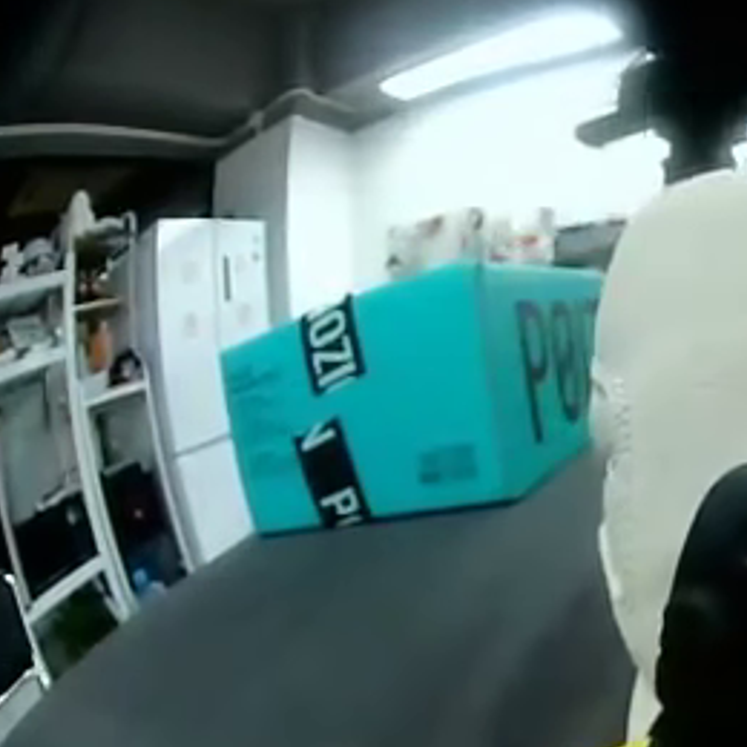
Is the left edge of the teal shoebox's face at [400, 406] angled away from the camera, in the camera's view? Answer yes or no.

yes

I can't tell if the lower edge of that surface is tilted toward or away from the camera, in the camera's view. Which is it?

away from the camera

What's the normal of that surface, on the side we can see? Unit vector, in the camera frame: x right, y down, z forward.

x=-0.59, y=0.14, z=-0.79

